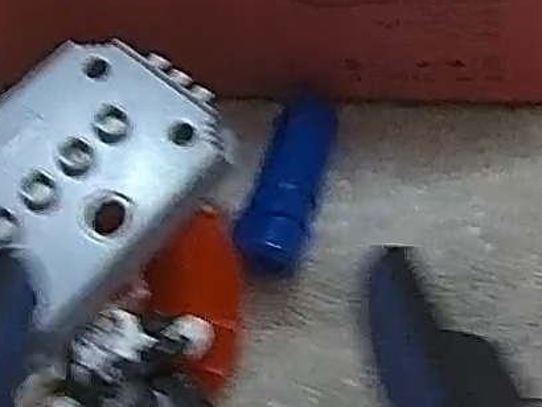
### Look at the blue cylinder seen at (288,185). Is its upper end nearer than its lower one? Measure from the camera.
No

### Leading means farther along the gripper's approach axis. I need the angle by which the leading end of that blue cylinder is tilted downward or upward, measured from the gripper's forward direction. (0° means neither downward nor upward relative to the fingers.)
Upward by 26°

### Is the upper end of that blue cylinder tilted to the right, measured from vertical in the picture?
Yes

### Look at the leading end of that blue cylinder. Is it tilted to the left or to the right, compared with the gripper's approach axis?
To the right

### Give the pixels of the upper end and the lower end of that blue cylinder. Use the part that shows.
(316,96) and (259,273)

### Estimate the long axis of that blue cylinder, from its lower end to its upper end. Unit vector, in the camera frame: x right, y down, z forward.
[0.25, -0.75, 0.62]

